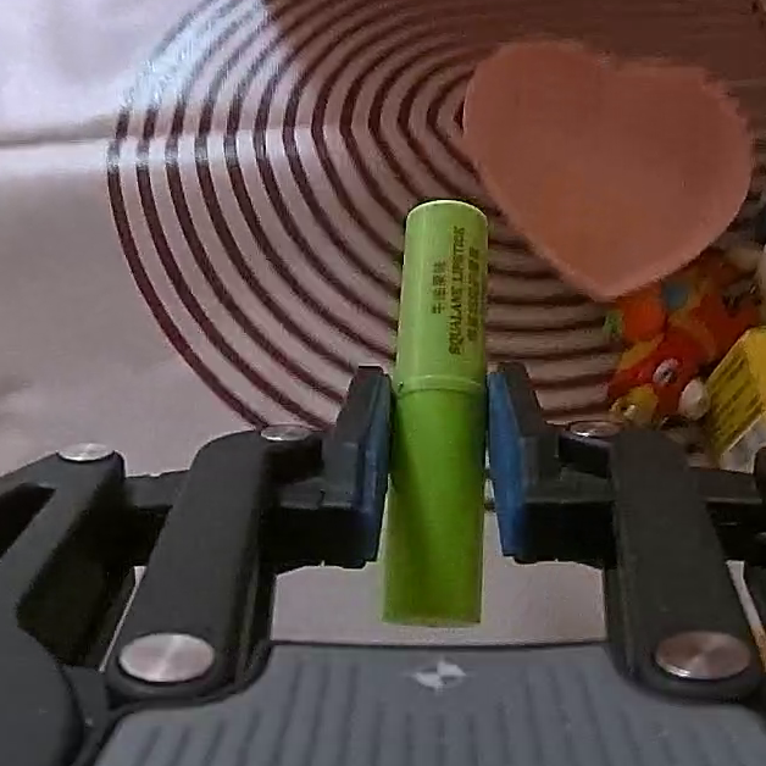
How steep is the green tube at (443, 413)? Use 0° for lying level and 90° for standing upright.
2 degrees.
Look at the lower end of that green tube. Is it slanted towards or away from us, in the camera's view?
Towards.
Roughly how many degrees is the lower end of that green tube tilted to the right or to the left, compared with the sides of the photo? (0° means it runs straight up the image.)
Left by 2 degrees.
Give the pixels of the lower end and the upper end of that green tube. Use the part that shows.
(435, 624) and (450, 200)
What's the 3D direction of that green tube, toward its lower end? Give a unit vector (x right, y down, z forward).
x=-0.06, y=0.92, z=-0.39
